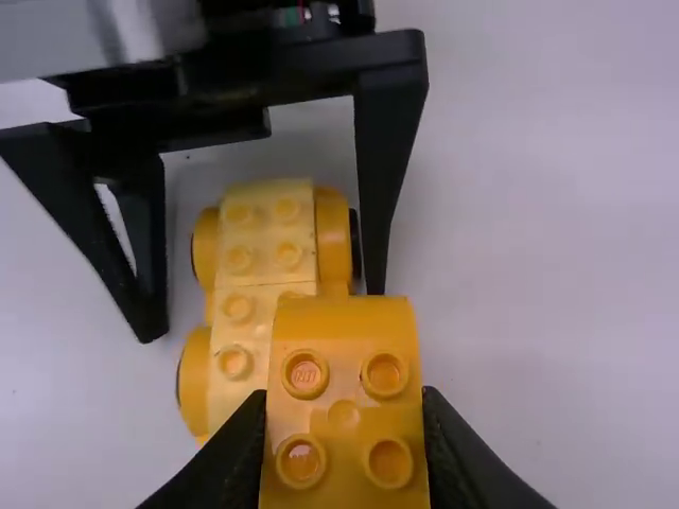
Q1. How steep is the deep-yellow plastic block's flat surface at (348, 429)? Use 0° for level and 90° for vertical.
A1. 3°

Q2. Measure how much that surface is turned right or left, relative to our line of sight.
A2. 0°

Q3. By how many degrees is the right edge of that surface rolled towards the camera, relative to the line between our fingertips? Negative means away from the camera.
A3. 1

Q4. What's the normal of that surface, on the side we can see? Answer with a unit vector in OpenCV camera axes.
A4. [-0.03, -0.38, -0.92]

